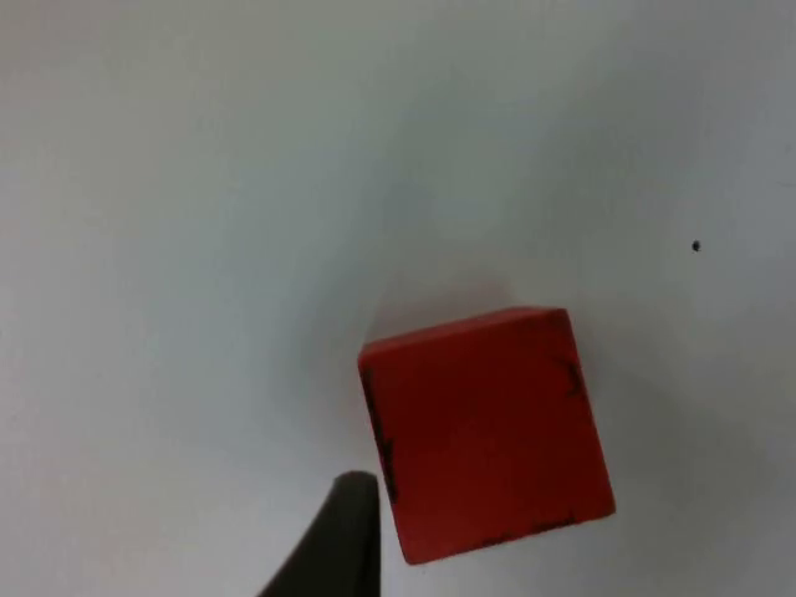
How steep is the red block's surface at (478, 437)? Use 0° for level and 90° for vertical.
2°
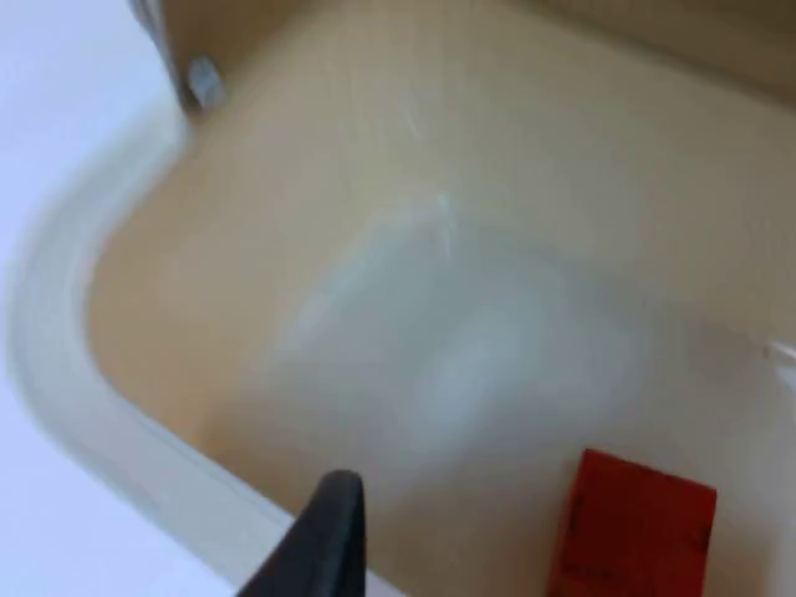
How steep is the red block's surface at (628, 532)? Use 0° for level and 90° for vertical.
2°
